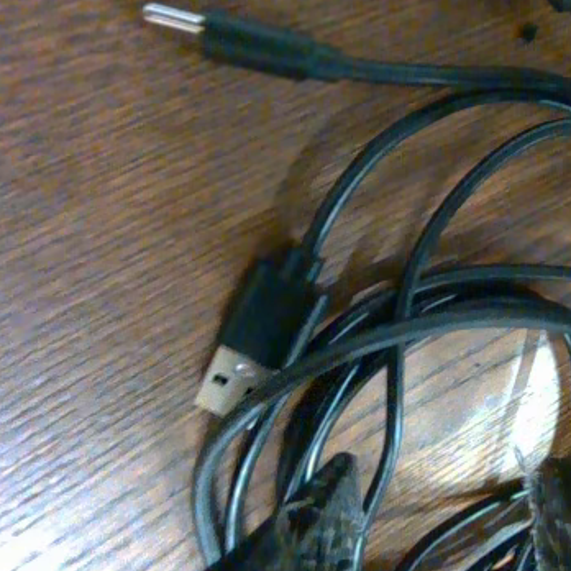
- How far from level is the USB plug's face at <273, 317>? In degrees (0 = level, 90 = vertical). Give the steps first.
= Normal (right, down, forward): x=0.13, y=0.30, z=-0.94
Up: x=0.21, y=0.32, z=-0.92
Result: 5°.
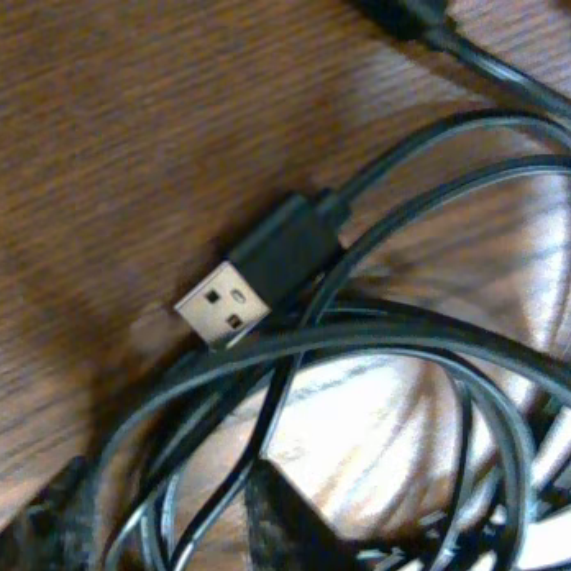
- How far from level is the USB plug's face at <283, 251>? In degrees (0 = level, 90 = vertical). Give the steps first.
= Normal (right, down, forward): x=0.42, y=0.25, z=-0.87
Up: x=0.48, y=0.35, z=-0.80
Result: 7°.
